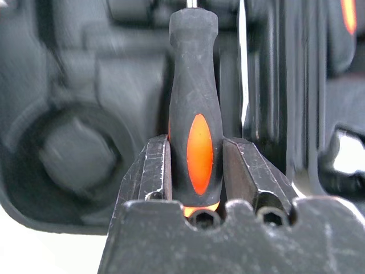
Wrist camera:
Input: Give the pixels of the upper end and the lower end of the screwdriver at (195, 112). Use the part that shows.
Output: (190, 0) and (199, 216)
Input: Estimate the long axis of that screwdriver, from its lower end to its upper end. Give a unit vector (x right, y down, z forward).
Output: x=-0.04, y=-1.00, z=-0.01
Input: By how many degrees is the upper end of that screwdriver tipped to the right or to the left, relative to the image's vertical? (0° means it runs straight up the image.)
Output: 2° left
